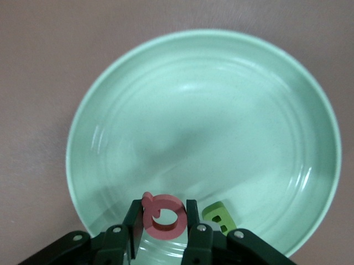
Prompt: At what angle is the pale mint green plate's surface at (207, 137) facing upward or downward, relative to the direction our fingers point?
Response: downward by 7 deg

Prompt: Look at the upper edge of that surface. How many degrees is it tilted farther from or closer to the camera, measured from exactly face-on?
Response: closer to the camera by 15 deg

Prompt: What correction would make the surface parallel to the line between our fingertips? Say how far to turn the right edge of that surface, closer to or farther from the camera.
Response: turn it farther from the camera by 1 deg

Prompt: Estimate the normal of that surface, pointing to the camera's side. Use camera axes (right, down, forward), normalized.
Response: (-0.02, 0.24, -0.97)

